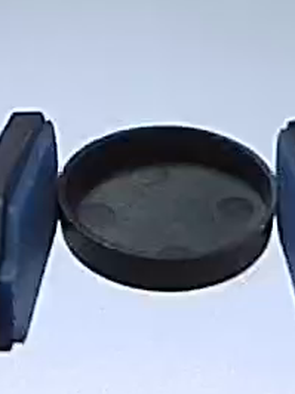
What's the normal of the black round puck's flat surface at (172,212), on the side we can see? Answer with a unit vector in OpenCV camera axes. [-0.05, -0.71, -0.70]
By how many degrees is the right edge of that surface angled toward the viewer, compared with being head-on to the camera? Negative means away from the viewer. 3
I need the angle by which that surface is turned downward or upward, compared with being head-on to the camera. 44 degrees upward
